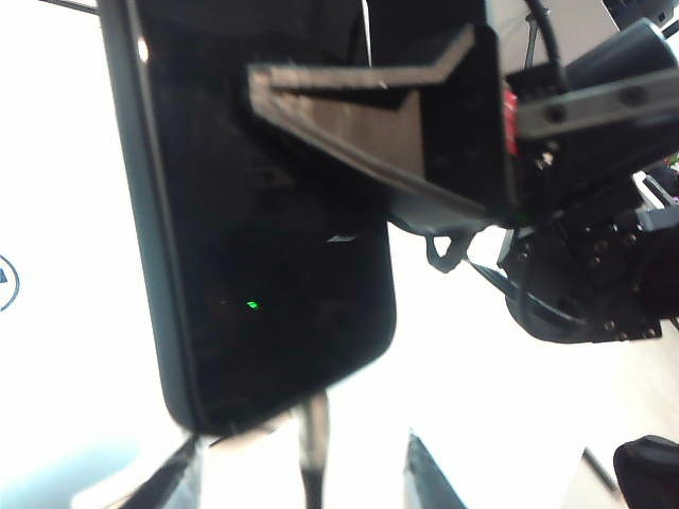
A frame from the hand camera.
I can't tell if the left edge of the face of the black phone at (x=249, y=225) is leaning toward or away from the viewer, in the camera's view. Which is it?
toward
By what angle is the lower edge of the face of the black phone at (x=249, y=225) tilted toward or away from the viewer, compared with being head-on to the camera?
6 deg toward
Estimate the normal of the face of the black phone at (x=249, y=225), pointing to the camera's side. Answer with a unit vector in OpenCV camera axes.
(0.78, -0.03, -0.63)
